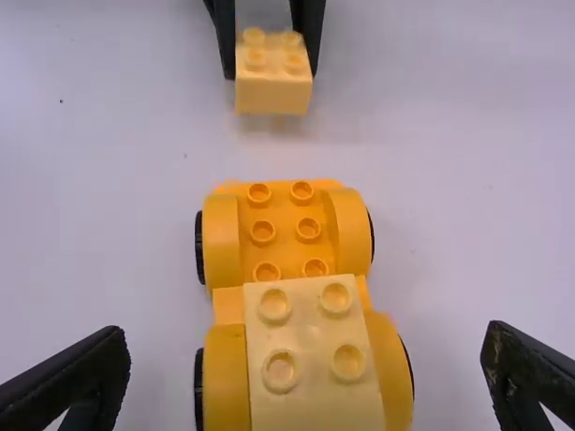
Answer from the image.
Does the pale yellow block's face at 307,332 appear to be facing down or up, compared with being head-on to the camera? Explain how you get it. Normal (right, down, forward): [0.01, -0.48, -0.88]
Result: up
